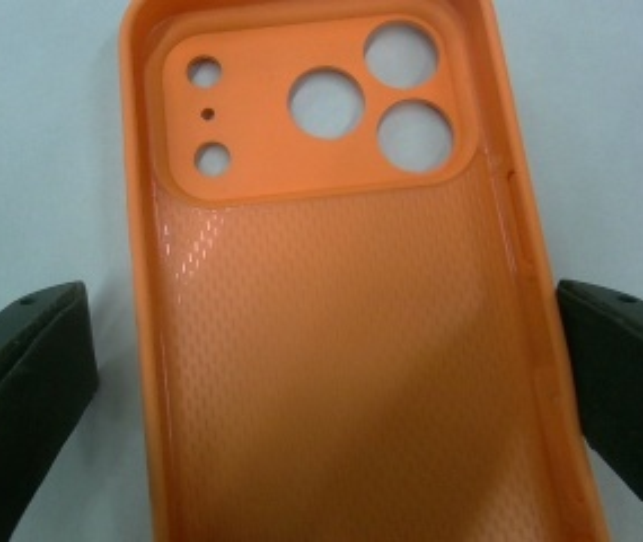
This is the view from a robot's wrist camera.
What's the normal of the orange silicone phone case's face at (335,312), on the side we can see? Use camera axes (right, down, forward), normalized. (0.11, -0.17, -0.98)
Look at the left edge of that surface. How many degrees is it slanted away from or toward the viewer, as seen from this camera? toward the viewer by 8 degrees
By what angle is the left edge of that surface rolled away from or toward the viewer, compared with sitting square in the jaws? 0 degrees
